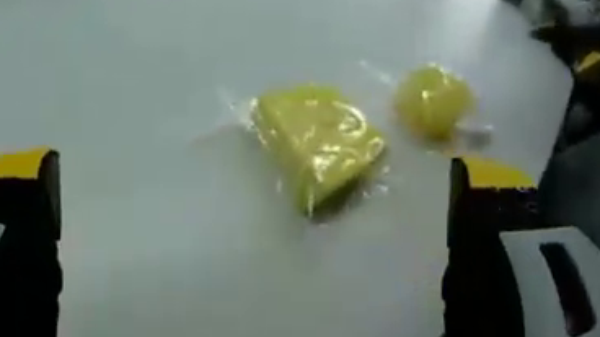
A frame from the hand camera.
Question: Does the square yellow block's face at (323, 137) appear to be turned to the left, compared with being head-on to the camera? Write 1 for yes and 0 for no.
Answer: 0

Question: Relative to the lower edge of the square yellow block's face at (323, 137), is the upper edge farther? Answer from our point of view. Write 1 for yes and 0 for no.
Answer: 1

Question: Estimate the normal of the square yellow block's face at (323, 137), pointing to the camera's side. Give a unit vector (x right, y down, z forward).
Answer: [0.34, -0.52, -0.79]

